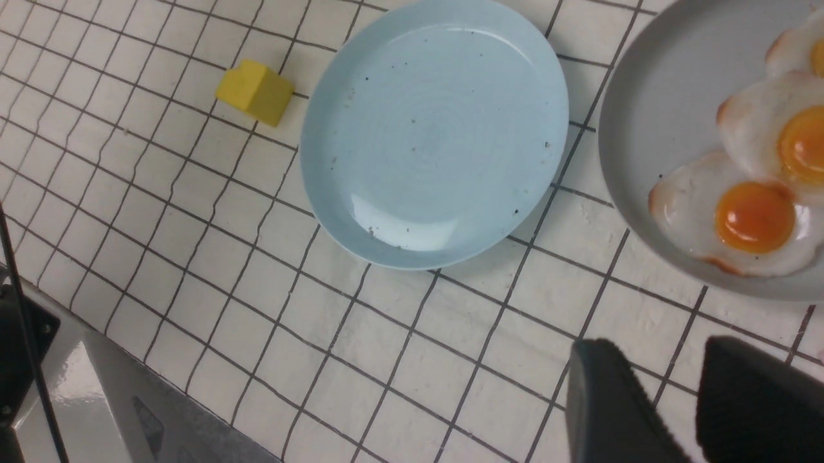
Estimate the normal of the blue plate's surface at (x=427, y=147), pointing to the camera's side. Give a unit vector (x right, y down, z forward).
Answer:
(-0.39, -0.21, -0.90)
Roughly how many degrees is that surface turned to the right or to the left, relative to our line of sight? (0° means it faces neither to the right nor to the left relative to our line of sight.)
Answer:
left by 23 deg
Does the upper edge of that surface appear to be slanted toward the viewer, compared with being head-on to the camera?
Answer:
no
